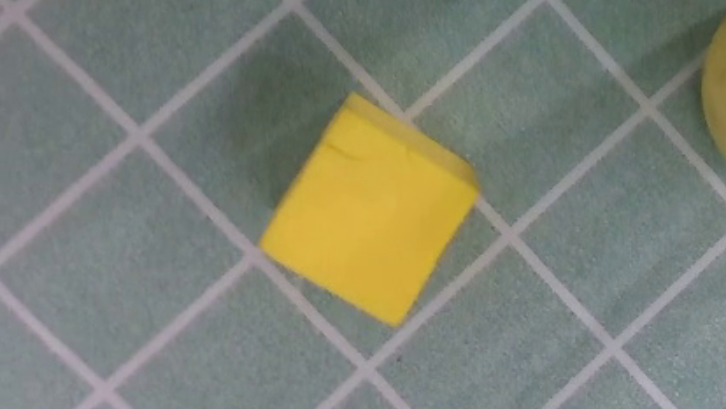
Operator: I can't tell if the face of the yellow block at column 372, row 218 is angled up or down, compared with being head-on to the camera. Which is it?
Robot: Down.
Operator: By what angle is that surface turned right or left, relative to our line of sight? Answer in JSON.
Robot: {"direction": "none", "degrees": 0}
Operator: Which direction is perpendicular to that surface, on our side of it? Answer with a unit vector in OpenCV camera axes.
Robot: x=-0.01, y=0.17, z=-0.98
